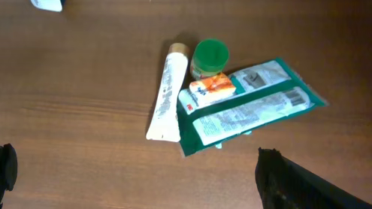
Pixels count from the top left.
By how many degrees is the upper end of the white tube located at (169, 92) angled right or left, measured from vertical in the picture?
11° right
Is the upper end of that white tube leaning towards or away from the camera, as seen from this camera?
away
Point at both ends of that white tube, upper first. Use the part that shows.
(179, 43) and (159, 142)
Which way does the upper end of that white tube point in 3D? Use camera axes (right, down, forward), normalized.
[0.17, -0.95, 0.27]
